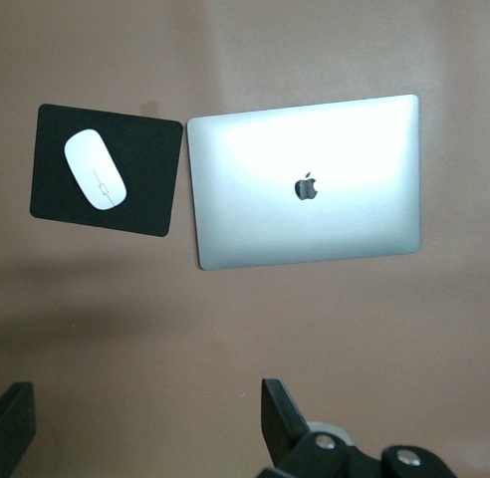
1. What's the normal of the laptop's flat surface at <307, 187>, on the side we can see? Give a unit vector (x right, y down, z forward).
[0.11, 0.14, -0.98]
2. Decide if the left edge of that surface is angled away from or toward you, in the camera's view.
Toward
